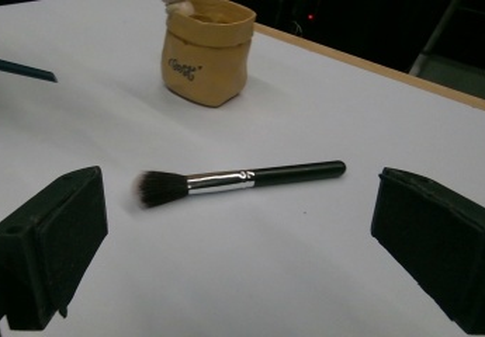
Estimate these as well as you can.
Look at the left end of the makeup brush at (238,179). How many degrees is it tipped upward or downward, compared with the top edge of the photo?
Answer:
6 degrees downward
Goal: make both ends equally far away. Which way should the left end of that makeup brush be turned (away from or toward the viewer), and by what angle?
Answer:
Turn it 21 degrees away from the viewer
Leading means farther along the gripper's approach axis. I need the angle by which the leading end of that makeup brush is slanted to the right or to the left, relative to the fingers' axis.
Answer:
75 degrees to the right
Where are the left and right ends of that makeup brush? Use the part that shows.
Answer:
(136,190) and (345,168)
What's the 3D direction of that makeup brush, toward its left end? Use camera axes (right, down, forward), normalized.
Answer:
(-0.94, 0.09, -0.34)
